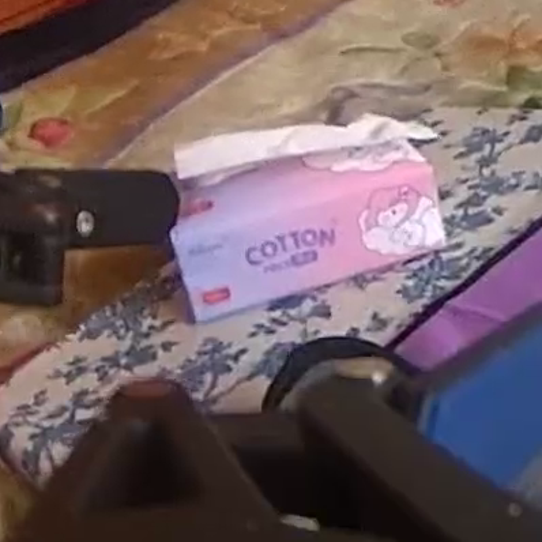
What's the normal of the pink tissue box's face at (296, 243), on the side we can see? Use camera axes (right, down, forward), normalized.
x=0.14, y=0.39, z=-0.91

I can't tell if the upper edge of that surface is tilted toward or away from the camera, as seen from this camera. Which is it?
Toward

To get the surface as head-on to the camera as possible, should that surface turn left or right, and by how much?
Turn it 10 deg left

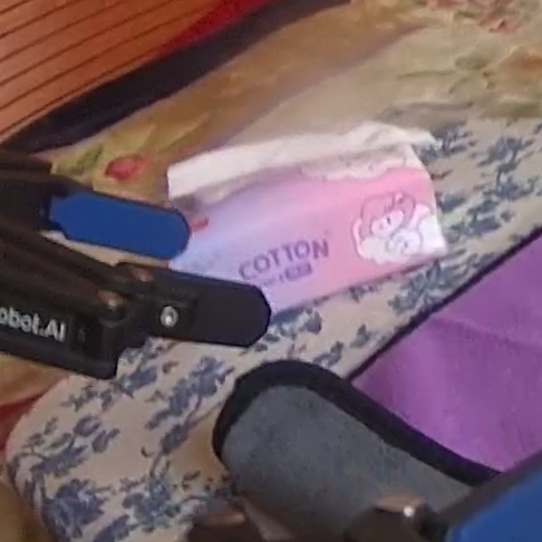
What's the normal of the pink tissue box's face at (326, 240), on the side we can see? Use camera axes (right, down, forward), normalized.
x=0.01, y=0.41, z=-0.91

